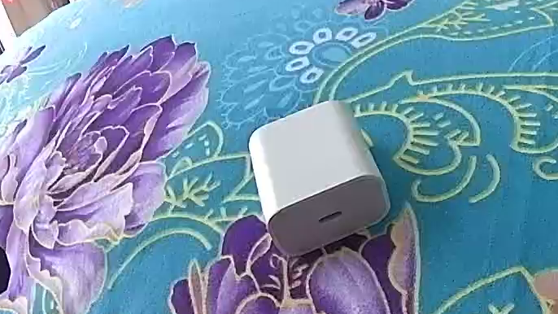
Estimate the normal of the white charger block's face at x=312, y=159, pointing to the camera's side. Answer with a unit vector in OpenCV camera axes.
(-0.33, -0.67, -0.67)

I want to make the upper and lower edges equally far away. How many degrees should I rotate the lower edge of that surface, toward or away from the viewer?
turn it 44° away from the viewer

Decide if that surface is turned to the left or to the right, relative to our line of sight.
left

